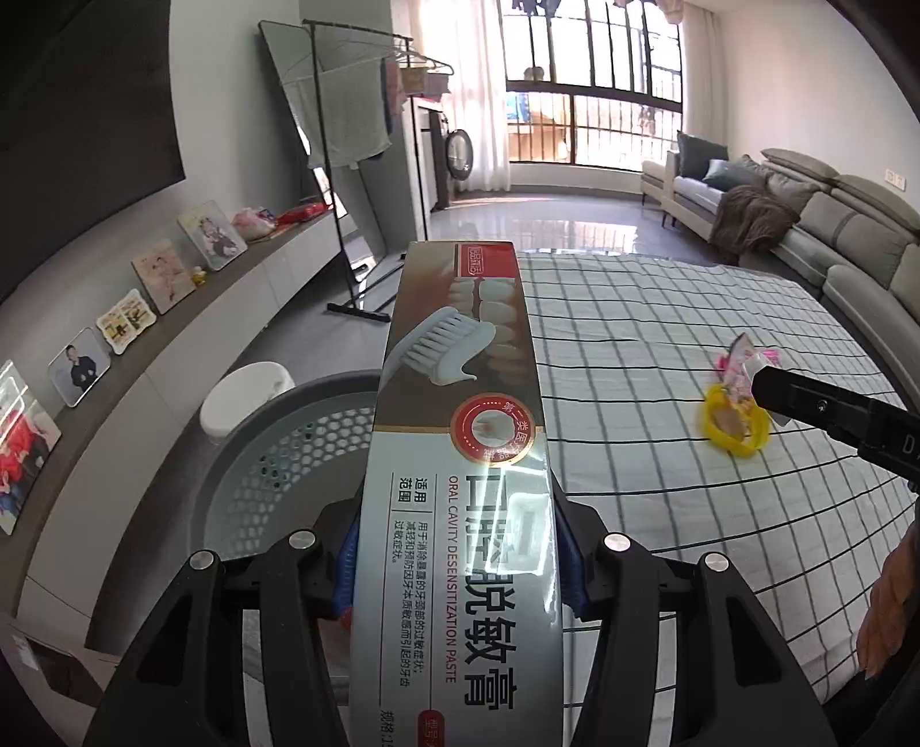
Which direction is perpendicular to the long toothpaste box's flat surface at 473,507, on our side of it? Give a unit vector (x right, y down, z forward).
(-0.01, -0.61, -0.79)
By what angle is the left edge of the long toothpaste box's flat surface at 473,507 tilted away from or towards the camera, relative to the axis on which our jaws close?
away by 1°
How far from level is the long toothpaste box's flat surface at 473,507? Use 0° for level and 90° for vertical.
13°
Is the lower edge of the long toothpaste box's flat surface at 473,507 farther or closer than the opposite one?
closer
